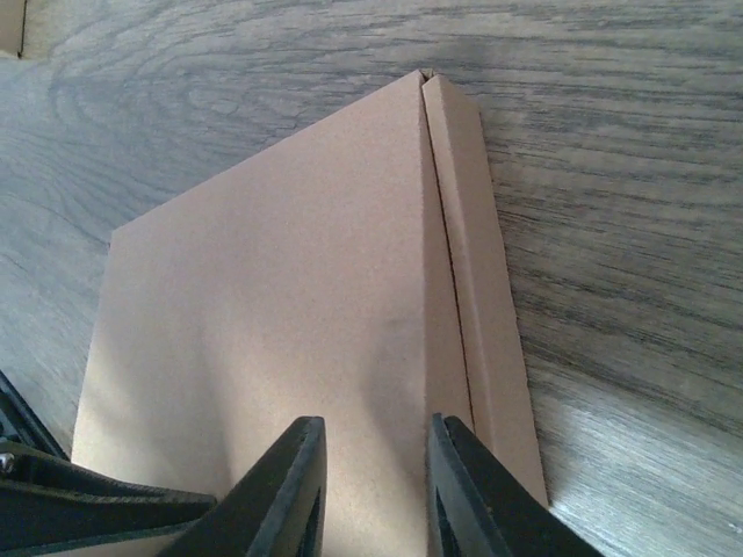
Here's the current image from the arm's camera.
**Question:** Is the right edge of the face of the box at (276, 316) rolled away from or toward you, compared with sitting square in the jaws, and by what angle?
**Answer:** toward by 38°

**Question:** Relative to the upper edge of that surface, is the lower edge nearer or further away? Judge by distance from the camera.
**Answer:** nearer

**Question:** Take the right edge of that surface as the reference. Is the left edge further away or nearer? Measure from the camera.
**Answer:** further away

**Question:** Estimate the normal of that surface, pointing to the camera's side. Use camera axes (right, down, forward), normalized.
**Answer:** x=-0.62, y=-0.19, z=-0.76

